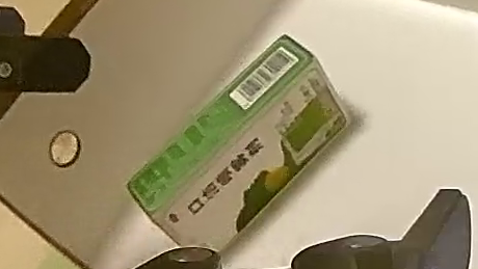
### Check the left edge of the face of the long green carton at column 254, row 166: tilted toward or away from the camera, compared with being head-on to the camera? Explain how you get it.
Normal (right, down, forward): [0.51, 0.46, -0.73]
Result: Toward.

